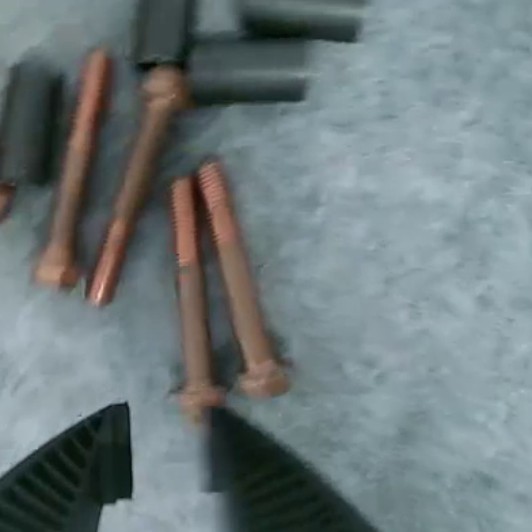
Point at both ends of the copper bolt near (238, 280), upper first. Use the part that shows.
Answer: (208, 162) and (267, 397)
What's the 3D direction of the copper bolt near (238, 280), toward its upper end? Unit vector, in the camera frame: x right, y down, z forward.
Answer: [-0.25, -0.96, 0.09]
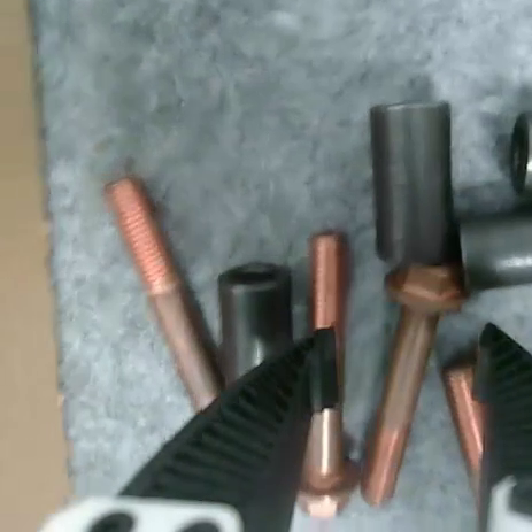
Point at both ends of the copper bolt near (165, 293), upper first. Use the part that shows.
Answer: (119, 178) and (209, 405)
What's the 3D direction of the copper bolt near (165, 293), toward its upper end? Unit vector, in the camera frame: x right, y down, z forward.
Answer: [-0.34, -0.94, -0.06]
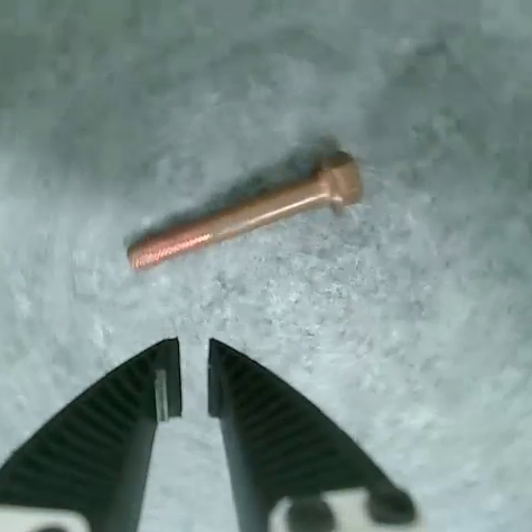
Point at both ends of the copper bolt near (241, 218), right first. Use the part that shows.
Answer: (360, 176) and (128, 258)
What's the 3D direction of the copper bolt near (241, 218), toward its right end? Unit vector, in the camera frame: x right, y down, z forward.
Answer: [0.94, -0.33, 0.03]
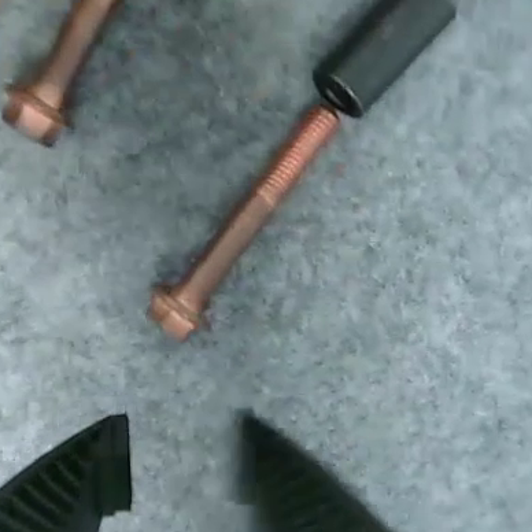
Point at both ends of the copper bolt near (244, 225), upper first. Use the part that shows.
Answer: (332, 109) and (165, 331)
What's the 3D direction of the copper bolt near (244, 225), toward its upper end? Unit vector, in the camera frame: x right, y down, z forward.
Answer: [0.60, -0.80, 0.08]
